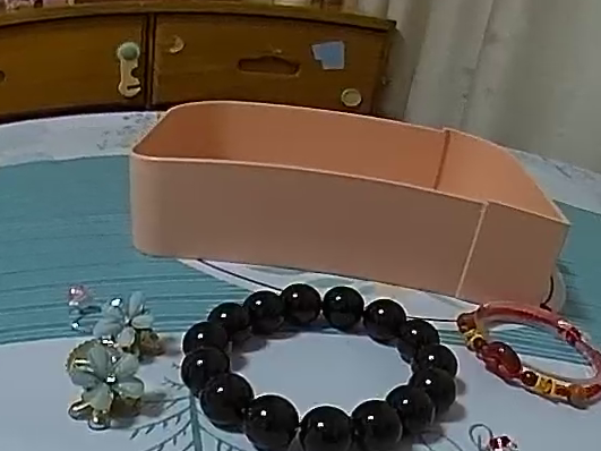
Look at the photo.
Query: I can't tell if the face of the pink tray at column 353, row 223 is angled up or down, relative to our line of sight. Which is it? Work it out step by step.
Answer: Normal (right, down, forward): [-0.05, 0.38, -0.92]
Result: Down.
